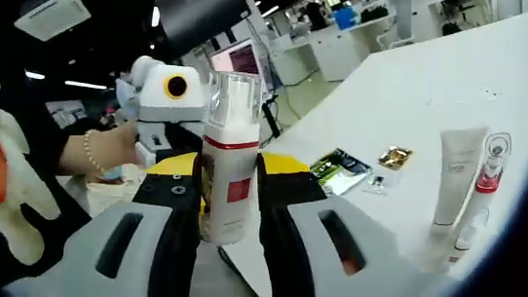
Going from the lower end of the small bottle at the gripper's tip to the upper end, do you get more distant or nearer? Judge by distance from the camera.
nearer
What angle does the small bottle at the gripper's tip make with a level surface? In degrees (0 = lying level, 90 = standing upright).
61 degrees
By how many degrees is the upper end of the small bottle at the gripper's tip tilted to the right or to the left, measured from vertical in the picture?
5 degrees right
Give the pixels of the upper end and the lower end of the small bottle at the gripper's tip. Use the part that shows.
(237, 73) and (222, 244)
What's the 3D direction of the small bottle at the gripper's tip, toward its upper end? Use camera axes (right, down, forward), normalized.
x=0.11, y=-0.91, z=-0.41
